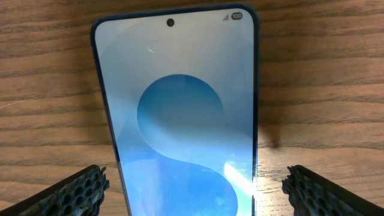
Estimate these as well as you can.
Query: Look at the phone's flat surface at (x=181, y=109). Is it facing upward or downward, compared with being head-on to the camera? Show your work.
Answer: Normal (right, down, forward): [-0.05, 0.28, -0.96]
Result: Downward
